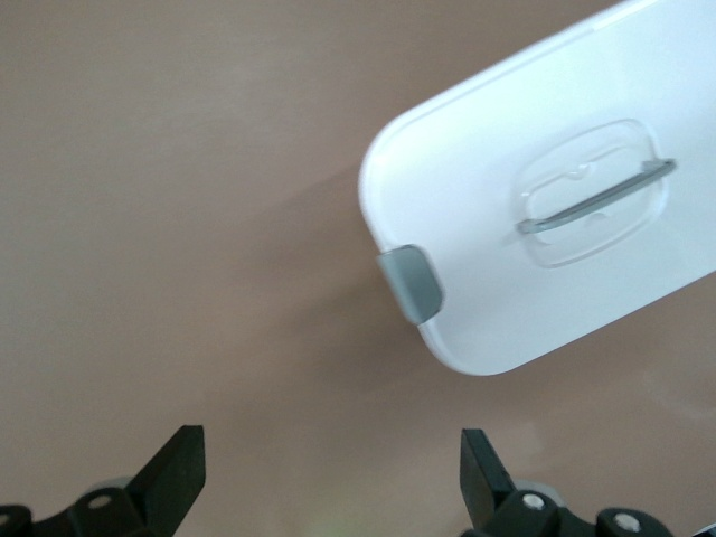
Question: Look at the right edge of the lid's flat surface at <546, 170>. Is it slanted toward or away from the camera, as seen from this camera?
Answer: Away from the camera.

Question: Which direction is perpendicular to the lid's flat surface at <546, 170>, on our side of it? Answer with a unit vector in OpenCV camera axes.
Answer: (0.11, 0.31, -0.94)

